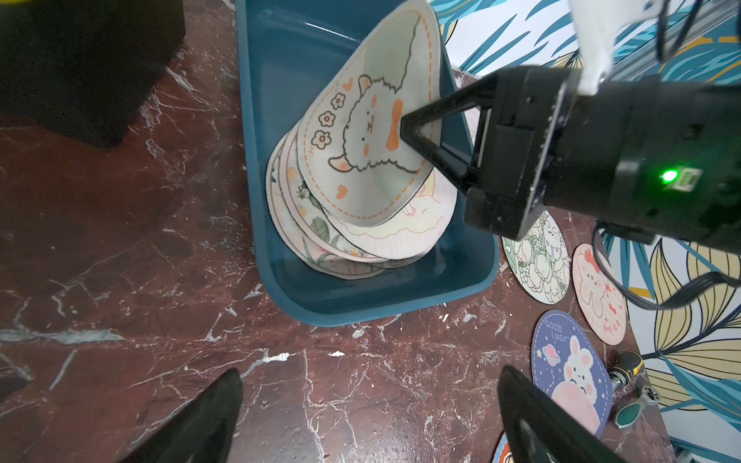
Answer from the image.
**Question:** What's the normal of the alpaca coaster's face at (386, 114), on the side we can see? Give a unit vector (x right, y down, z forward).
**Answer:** x=-0.77, y=0.07, z=-0.63

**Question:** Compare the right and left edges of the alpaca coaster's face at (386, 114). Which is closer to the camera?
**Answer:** the right edge

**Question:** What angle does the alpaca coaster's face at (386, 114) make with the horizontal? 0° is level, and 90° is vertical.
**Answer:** 81°

